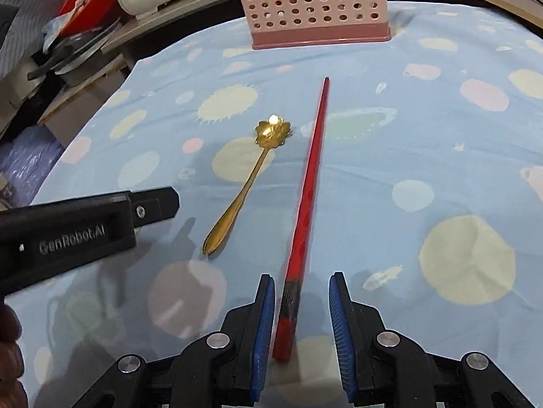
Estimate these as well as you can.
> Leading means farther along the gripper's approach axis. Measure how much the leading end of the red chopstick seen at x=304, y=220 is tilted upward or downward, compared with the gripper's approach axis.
38 deg up
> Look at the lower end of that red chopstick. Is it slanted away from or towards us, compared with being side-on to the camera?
towards
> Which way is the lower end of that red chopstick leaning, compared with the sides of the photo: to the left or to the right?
left
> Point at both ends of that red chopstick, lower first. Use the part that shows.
x=280, y=363 and x=327, y=77
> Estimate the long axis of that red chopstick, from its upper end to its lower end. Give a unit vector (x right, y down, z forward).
x=-0.20, y=0.77, z=-0.60
